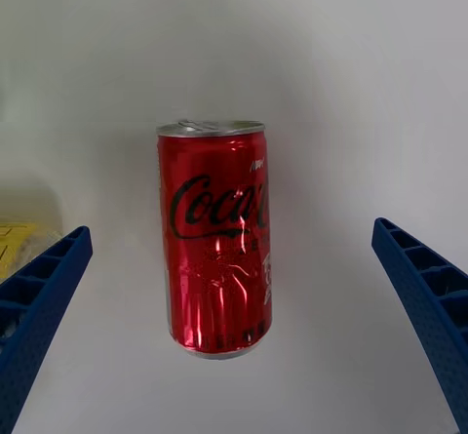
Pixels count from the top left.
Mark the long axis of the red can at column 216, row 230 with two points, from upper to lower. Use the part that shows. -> column 213, row 120 and column 218, row 357
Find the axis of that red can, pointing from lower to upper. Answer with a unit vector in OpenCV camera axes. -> (-0.02, -0.96, -0.30)
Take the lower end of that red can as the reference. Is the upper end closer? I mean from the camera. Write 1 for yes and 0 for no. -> 1
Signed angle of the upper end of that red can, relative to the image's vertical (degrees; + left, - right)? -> 1
